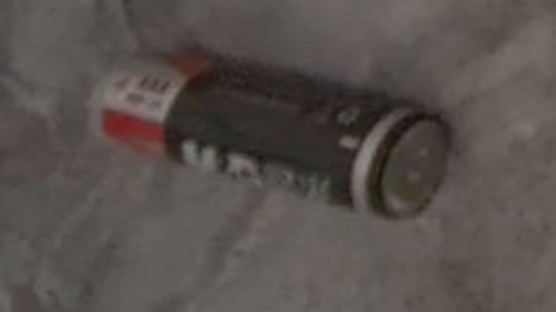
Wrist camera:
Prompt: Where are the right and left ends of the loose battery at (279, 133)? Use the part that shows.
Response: (445, 177) and (98, 84)

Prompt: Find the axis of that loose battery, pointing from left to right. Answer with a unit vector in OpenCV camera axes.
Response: (0.70, 0.26, -0.67)

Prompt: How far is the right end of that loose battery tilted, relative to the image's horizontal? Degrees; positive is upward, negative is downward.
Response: -15

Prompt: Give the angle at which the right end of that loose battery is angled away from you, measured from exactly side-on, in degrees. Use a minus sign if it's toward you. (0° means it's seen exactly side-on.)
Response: -43

